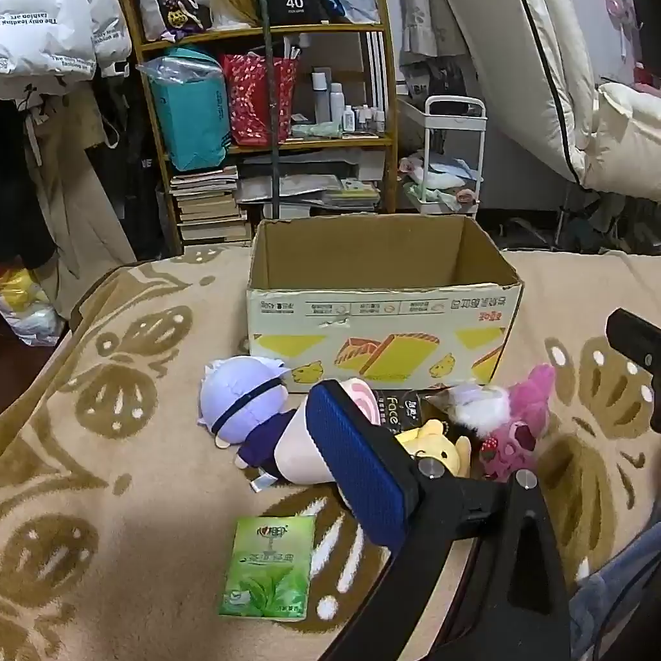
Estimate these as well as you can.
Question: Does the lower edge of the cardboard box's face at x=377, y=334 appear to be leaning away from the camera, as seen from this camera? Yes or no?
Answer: yes

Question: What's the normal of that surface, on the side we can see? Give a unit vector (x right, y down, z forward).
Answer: (0.06, 0.64, -0.77)

